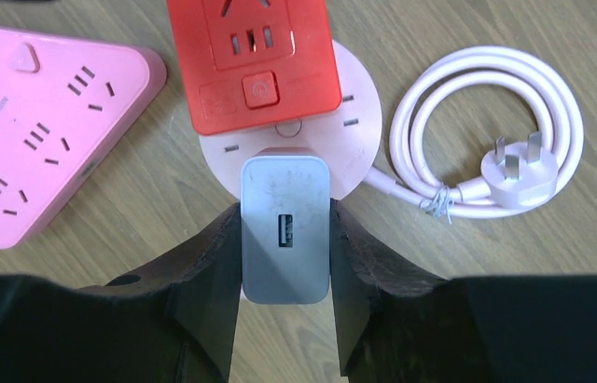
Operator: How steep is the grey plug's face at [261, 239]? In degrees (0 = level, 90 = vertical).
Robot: 6°
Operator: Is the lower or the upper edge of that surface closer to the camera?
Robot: upper
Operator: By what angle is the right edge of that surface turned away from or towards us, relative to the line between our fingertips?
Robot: 1° away
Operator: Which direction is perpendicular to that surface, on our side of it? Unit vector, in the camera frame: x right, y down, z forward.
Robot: [0.00, 0.16, -0.99]
